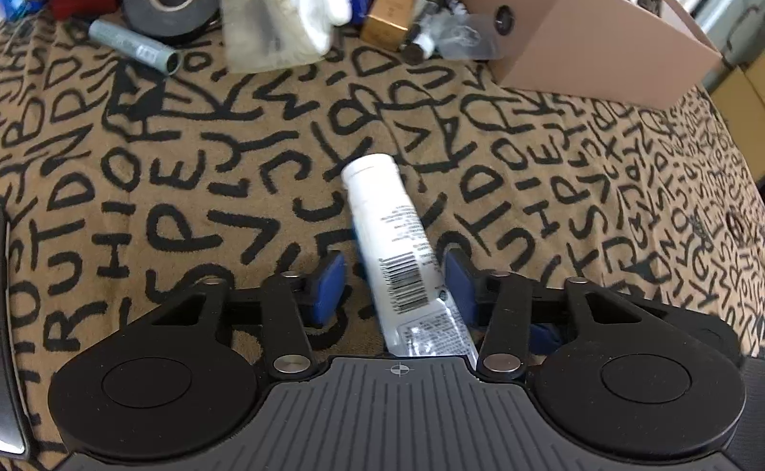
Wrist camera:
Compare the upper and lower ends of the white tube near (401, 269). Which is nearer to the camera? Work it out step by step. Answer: Ends: upper (359, 158); lower (445, 379)
Axis, lower to upper (right, down, forward): [-0.33, -0.88, 0.35]
Result: Lower.
